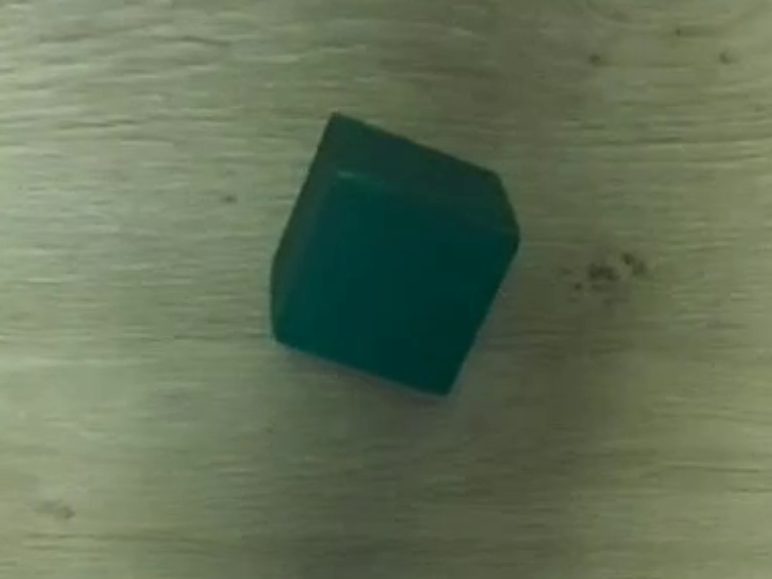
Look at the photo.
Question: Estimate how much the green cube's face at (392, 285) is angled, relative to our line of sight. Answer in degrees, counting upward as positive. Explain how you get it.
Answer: Normal (right, down, forward): (-0.01, 0.42, -0.91)
Result: -25

